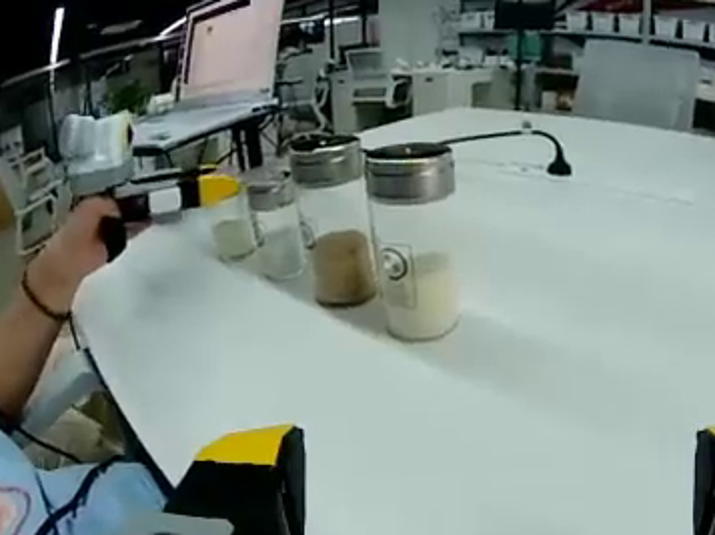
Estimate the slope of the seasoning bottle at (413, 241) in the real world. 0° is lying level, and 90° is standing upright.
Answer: 88 degrees
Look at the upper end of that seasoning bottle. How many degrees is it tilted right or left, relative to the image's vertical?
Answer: left by 5 degrees
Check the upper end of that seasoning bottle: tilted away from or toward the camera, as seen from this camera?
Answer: toward
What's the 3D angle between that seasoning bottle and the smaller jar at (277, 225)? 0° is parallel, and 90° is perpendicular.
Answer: 3 degrees
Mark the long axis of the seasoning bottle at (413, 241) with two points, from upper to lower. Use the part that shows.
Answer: (406, 144) and (422, 338)
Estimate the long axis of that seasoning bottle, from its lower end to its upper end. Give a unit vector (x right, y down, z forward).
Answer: [-0.14, -0.89, -0.44]
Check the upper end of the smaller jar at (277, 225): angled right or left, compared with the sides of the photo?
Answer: left
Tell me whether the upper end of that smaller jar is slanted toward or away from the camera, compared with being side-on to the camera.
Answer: toward
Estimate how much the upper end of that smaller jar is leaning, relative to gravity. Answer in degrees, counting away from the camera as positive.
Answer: -1
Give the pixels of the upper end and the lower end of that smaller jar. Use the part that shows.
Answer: (268, 171) and (287, 279)
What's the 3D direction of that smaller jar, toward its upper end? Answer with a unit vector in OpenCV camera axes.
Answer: [-0.11, -0.87, -0.48]
